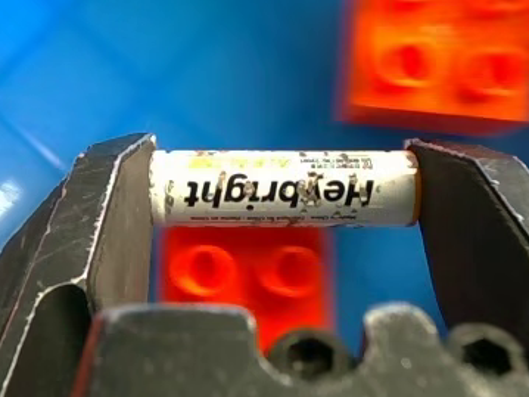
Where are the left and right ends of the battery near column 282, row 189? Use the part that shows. column 150, row 185 and column 419, row 192
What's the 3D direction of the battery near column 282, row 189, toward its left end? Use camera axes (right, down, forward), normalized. (-1.00, -0.02, -0.07)
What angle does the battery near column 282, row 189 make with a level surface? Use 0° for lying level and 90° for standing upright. 1°
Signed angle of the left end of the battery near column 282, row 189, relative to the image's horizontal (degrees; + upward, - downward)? 1
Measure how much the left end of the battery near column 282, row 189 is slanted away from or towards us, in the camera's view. 6° towards us
